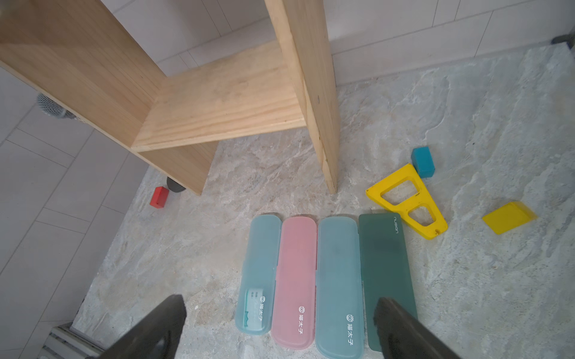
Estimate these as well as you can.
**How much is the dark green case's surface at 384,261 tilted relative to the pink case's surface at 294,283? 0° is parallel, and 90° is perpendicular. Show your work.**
Normal (right, down, forward): x=-0.44, y=-0.44, z=-0.78
Other normal: x=-0.36, y=-0.41, z=-0.84
Result: 6°

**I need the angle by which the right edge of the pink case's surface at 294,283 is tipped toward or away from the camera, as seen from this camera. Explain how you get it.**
Normal (right, down, forward): x=-0.36, y=-0.41, z=-0.84
Result: toward the camera by 19°

